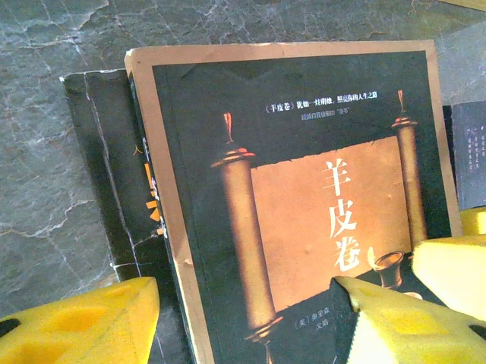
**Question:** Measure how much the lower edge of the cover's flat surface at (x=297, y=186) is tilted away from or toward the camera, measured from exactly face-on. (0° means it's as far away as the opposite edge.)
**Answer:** away from the camera by 4°

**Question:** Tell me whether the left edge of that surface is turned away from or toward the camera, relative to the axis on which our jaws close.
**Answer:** toward the camera

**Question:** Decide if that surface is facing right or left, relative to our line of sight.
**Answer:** right

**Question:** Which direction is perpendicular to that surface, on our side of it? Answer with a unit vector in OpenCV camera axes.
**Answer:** x=0.44, y=0.04, z=-0.90

